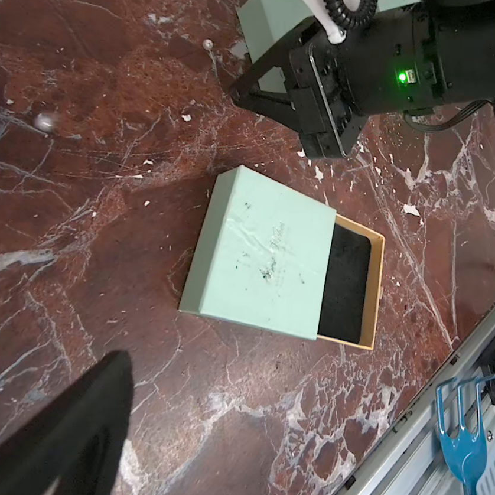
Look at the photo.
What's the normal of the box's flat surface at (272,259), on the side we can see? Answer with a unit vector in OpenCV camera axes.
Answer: [0.49, -0.05, -0.87]
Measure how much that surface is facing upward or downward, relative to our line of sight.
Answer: Upward by 2 degrees
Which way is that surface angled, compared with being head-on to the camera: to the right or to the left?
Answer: To the right
